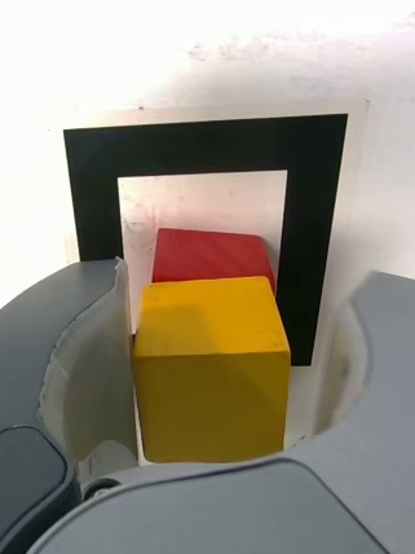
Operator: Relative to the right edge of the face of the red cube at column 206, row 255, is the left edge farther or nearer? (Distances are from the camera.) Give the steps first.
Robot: Normal (right, down, forward): x=0.11, y=-0.84, z=-0.53
Result: nearer
